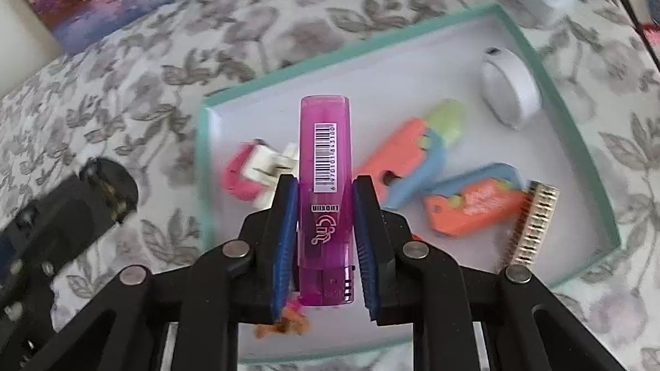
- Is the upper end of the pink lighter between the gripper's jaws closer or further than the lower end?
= Further
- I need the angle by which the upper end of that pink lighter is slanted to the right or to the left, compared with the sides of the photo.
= 0°
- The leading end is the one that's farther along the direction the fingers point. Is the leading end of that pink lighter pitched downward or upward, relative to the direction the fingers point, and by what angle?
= Up by 50°
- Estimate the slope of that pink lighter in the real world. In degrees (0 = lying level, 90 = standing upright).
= 5°
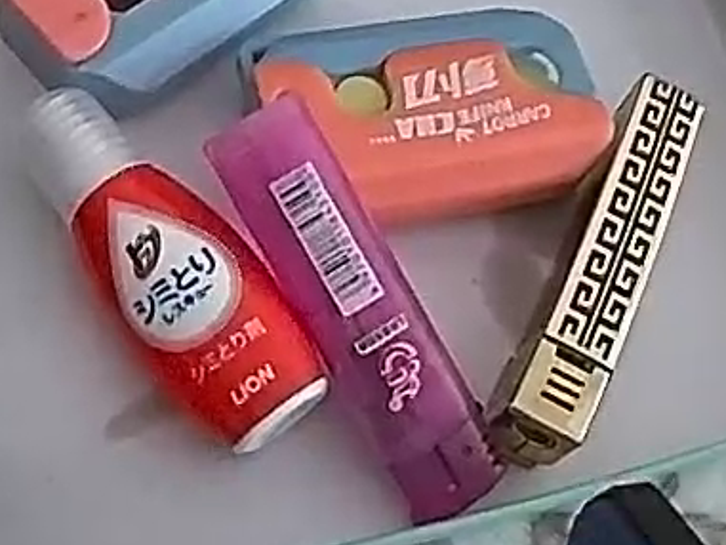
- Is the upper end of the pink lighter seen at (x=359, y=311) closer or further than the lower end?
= Closer
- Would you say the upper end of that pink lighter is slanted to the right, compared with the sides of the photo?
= No
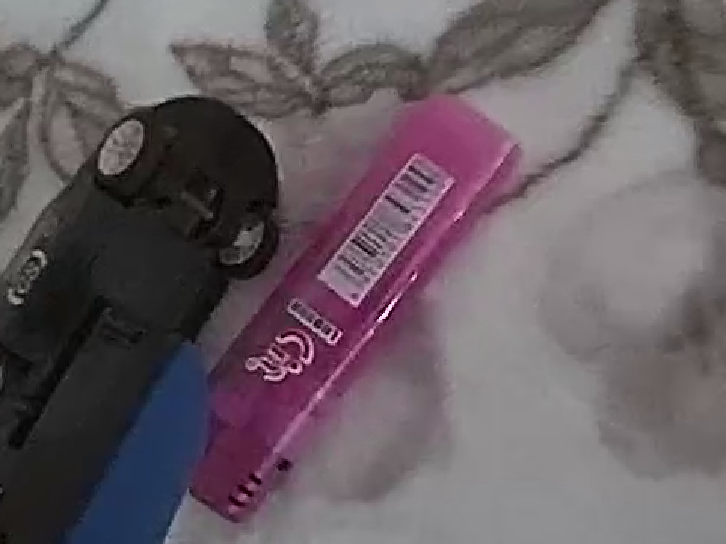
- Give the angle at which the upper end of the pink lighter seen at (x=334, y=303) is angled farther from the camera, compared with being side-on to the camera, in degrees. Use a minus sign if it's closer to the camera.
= 0
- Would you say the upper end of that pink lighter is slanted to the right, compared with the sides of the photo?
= Yes
